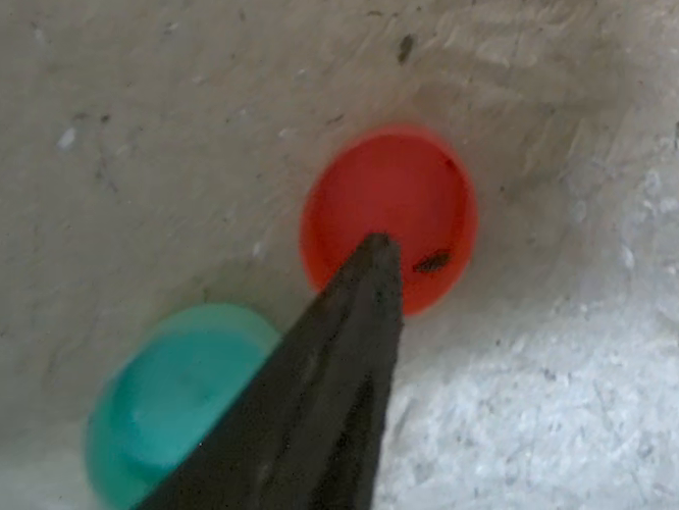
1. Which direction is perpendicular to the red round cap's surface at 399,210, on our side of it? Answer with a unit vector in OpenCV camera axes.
[-0.06, 0.36, -0.93]
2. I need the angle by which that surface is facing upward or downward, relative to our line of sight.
downward by 18 degrees
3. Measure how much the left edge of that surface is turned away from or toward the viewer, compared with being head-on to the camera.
0 degrees
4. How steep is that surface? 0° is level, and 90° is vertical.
0 degrees
